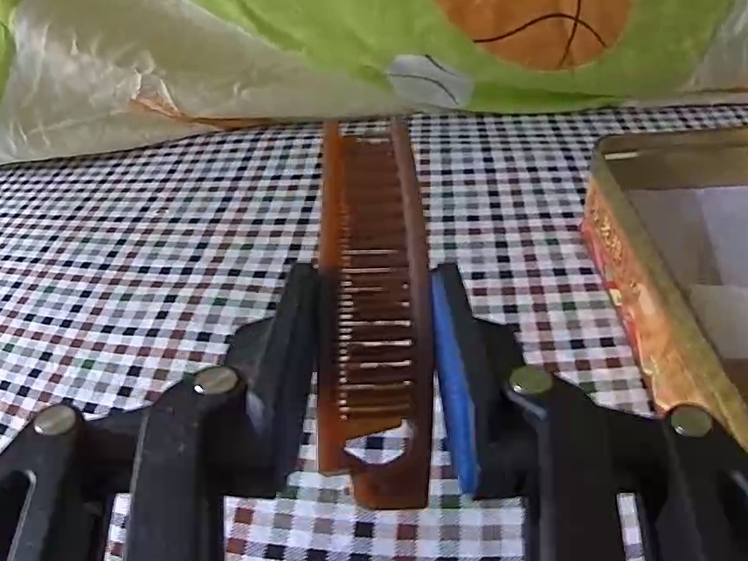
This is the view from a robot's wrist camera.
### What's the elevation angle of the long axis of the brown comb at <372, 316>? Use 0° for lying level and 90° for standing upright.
25 deg

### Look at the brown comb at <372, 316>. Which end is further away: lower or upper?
upper

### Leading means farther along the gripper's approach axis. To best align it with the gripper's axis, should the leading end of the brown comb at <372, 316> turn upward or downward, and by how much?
turn it 38 deg down

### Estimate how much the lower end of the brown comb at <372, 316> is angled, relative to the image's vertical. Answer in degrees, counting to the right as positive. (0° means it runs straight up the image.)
0

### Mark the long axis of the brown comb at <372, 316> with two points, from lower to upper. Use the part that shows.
<371, 510> and <373, 121>

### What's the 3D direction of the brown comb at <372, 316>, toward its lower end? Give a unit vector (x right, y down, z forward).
[0.00, 0.92, -0.38]

